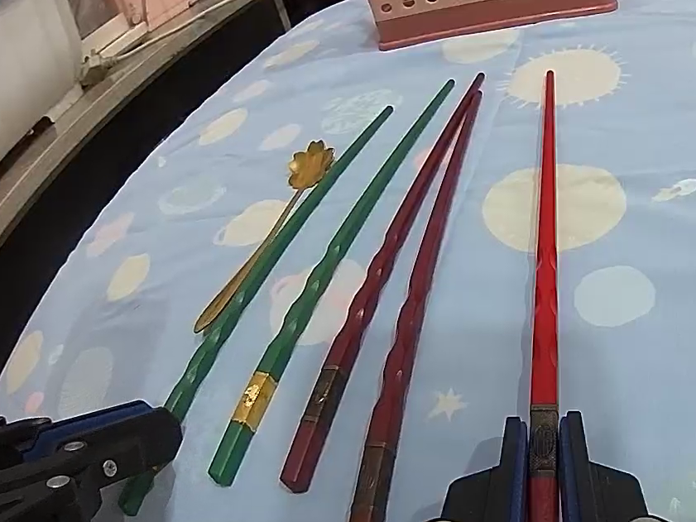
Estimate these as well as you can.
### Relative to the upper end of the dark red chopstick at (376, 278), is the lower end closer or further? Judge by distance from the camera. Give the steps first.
Ends: lower (291, 491); upper (482, 74)
Axis, upper to lower (right, down, forward): (-0.38, 0.71, -0.59)
Result: closer

